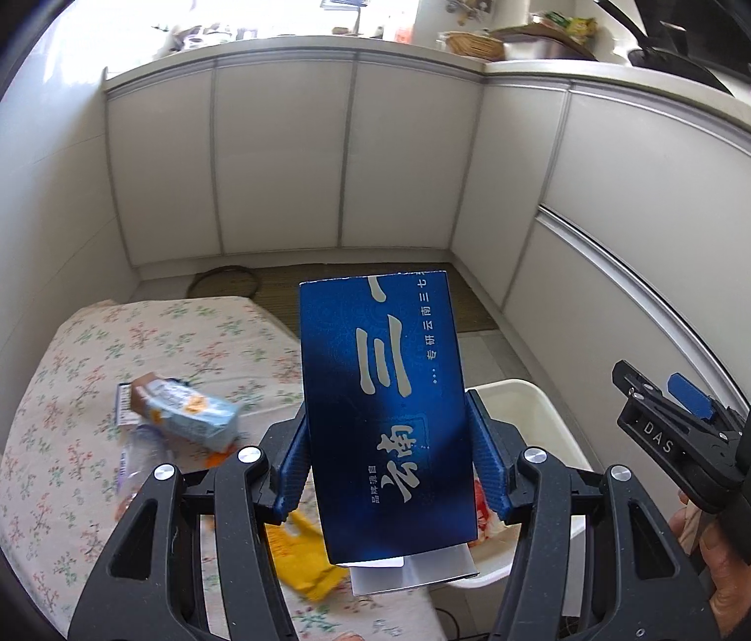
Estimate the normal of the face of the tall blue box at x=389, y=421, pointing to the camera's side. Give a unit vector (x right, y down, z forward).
x=0.06, y=-0.26, z=-0.96
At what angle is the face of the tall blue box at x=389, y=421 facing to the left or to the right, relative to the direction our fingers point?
7° right.
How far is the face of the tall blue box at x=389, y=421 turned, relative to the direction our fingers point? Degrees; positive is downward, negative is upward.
-30
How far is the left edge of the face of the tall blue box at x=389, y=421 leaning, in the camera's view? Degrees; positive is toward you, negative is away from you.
6
